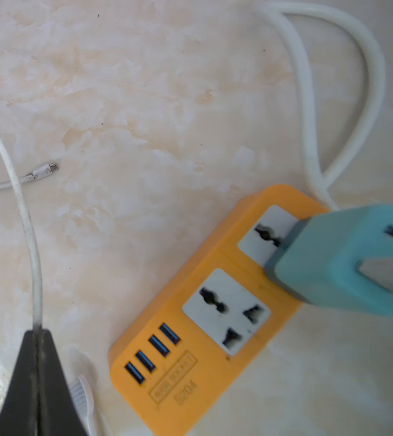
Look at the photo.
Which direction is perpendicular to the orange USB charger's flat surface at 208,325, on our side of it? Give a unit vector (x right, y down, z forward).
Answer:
x=0.31, y=-0.20, z=-0.93
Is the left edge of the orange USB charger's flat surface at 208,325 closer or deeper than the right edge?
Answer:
Closer.
